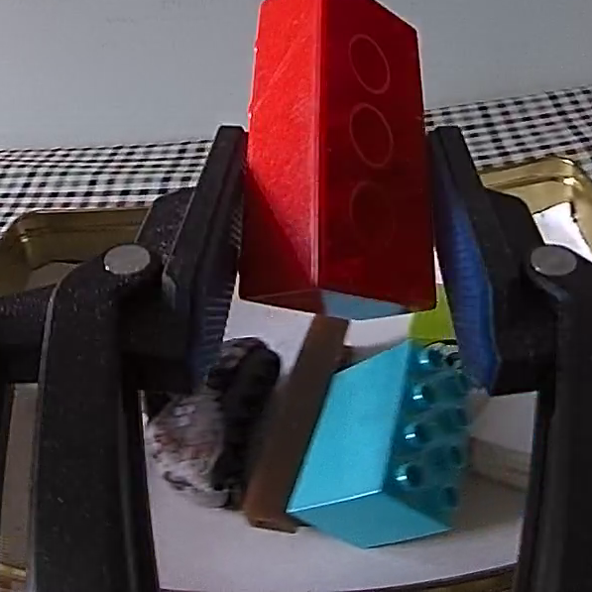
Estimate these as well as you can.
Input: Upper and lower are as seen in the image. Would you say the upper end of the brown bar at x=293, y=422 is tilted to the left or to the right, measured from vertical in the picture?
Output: Right
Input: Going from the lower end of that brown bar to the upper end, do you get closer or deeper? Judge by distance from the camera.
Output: Deeper
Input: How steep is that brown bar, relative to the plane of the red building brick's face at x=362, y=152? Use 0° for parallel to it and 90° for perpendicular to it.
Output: 14°
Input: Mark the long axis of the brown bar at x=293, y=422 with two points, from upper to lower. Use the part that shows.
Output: x=333, y=316 and x=251, y=525
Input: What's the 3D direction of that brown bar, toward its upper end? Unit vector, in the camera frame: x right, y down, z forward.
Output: x=0.30, y=-0.74, z=0.60
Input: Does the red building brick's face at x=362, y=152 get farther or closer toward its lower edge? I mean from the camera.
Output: Closer
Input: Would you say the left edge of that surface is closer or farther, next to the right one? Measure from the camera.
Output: Closer
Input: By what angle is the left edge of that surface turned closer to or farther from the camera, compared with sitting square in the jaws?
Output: 38° closer
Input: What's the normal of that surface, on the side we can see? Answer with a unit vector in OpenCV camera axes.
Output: x=0.58, y=-0.10, z=-0.81
